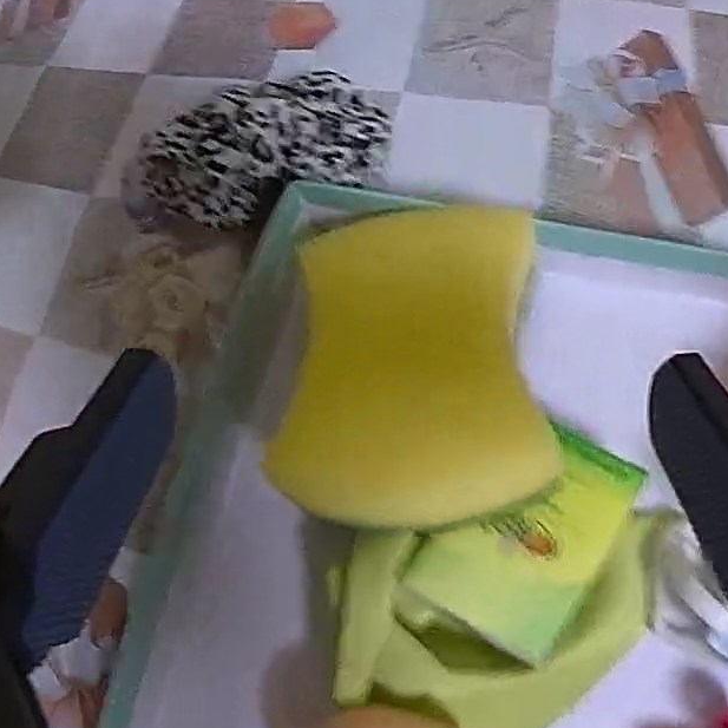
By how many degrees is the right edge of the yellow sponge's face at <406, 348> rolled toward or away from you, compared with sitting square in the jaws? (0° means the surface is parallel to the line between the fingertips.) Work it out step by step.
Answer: Normal (right, down, forward): x=-0.23, y=-0.50, z=-0.84
Line between the fingertips: x=1.00, y=0.01, z=-0.05
Result: Toward by 11 degrees
